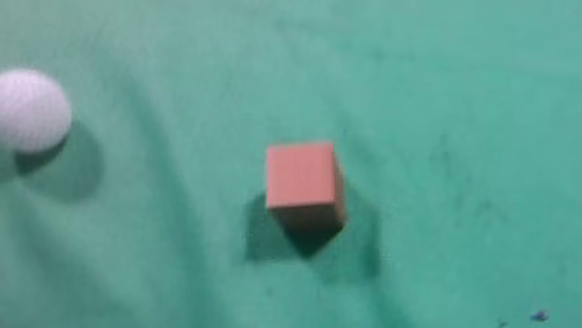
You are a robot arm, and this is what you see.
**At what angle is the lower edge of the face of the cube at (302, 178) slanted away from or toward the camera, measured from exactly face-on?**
toward by 30°

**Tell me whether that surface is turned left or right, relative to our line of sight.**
left

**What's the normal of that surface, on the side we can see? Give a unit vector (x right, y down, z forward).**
x=-0.22, y=-0.50, z=-0.84

